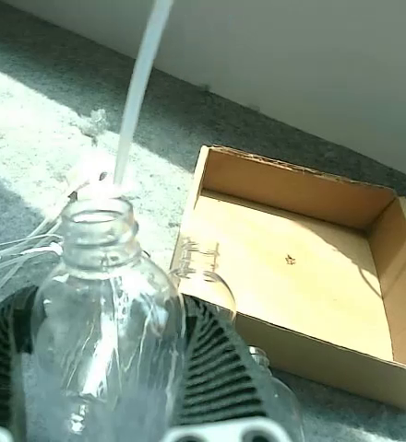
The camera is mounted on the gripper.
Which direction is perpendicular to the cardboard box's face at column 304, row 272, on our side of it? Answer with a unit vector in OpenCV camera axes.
x=0.24, y=-0.71, z=-0.66
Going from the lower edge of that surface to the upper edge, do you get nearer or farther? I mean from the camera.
farther
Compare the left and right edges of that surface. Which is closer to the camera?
left
